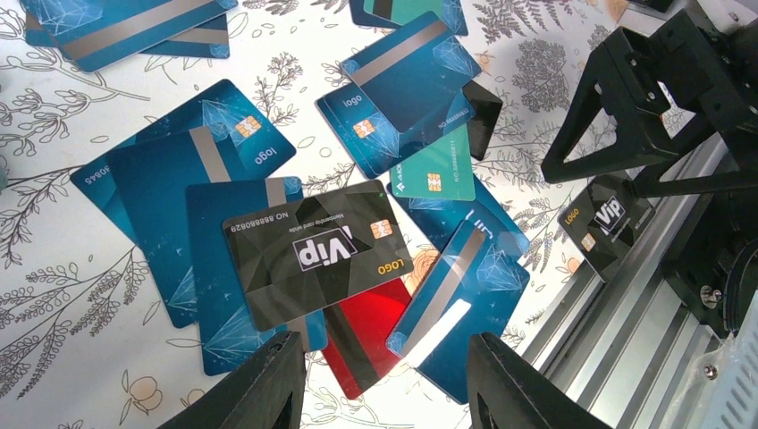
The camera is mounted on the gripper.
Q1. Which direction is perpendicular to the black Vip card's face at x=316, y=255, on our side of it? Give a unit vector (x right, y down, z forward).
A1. x=0.36, y=-0.26, z=-0.90

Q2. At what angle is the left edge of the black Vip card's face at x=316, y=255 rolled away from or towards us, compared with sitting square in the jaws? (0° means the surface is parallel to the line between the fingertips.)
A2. 23 degrees towards

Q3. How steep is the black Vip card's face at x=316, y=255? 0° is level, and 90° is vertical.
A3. 1 degree

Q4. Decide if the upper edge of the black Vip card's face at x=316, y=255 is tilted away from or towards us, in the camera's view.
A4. away

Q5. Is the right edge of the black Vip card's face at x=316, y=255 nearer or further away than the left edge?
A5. further away

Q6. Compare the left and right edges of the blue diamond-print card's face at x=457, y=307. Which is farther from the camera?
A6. right

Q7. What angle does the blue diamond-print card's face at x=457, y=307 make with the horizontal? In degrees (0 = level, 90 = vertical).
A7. 1 degree

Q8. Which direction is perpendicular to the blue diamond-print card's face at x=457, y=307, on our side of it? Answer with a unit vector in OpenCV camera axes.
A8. x=0.34, y=-0.24, z=-0.91

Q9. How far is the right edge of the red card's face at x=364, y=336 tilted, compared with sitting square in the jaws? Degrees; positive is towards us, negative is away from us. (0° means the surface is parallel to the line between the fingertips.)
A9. -22

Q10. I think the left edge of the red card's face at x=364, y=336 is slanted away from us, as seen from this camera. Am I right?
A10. no

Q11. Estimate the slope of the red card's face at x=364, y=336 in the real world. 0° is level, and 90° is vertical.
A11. 1 degree

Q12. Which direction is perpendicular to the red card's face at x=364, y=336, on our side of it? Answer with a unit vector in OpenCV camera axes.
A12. x=0.35, y=-0.24, z=-0.91

